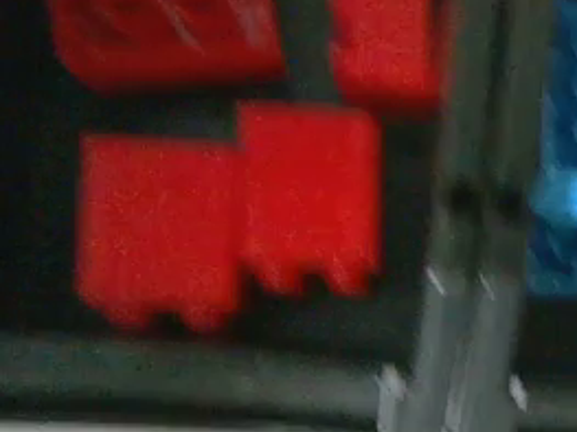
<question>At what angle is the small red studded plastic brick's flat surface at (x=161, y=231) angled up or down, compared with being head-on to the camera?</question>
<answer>Up by 9 degrees.</answer>
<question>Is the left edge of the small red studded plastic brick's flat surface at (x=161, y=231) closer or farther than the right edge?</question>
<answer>Farther.</answer>
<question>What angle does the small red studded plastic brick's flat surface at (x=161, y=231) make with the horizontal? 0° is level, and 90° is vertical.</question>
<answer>1 degree.</answer>
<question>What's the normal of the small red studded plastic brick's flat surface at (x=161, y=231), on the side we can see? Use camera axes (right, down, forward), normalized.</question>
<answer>[-0.10, -0.18, -0.98]</answer>
